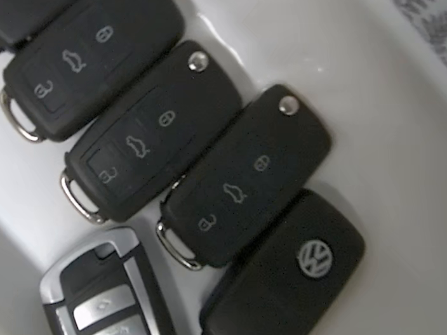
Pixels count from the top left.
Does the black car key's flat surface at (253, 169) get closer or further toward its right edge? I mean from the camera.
further
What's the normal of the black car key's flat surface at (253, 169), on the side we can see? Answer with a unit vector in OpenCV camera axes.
x=0.23, y=0.04, z=-0.97
